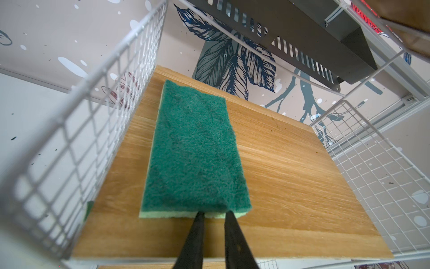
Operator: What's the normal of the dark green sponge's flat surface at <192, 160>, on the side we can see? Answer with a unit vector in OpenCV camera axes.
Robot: (0.37, -0.61, -0.70)
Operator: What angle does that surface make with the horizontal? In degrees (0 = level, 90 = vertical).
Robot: 4 degrees.
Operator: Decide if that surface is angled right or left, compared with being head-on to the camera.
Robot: Right.
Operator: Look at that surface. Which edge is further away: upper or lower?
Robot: The upper edge.
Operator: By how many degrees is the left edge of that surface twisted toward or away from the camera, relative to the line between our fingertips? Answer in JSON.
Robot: {"direction": "toward", "degrees": 21}
